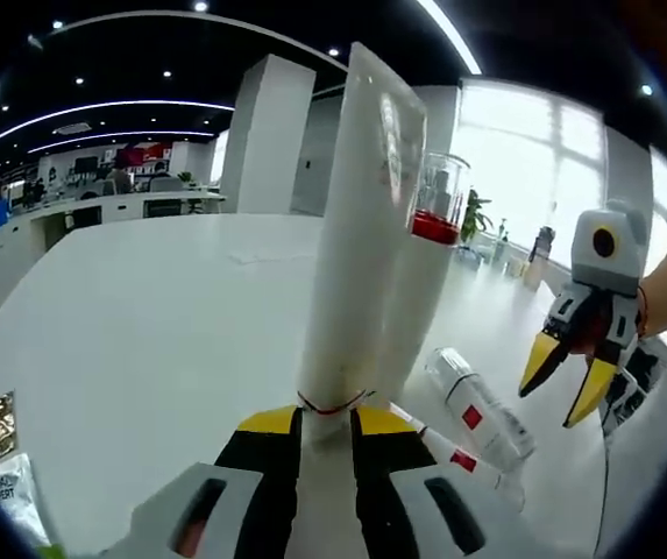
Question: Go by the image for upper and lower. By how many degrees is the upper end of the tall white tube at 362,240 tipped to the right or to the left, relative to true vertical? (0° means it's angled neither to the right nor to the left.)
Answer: 2 degrees to the left

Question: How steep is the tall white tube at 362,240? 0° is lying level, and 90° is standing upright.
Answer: 88 degrees

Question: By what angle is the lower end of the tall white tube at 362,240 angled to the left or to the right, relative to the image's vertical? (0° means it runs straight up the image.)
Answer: 10 degrees to the left

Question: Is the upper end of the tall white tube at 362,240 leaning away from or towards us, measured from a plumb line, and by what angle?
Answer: 1 degree towards us

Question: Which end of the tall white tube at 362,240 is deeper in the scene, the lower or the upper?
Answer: the lower end

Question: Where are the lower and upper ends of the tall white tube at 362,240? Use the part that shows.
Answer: 319,434 and 389,47

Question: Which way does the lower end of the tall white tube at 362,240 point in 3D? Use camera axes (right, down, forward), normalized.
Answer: x=-0.15, y=0.92, z=0.36

